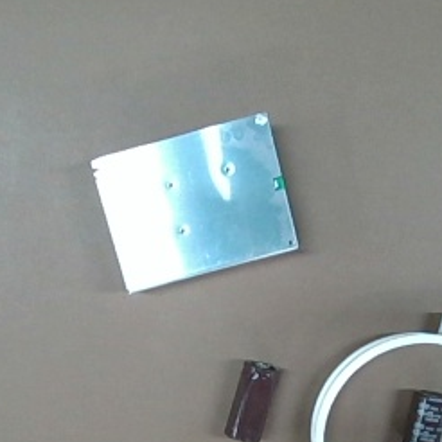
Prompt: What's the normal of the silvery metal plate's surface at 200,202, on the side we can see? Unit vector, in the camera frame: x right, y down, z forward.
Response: x=0.01, y=-0.02, z=-1.00

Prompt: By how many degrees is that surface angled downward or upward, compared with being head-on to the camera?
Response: 2 degrees upward

